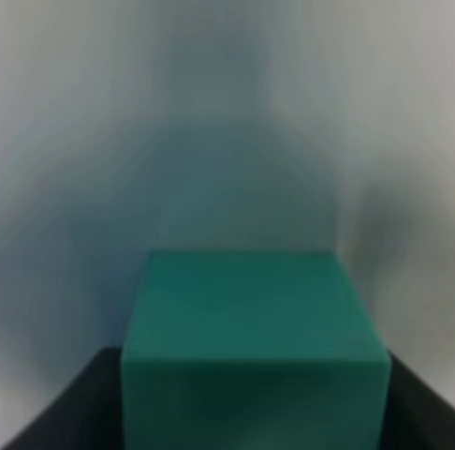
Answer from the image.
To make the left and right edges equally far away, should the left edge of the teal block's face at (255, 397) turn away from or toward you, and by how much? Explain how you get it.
Normal (right, down, forward): [0.05, 0.28, -0.96]
Result: turn it 6 degrees away from me
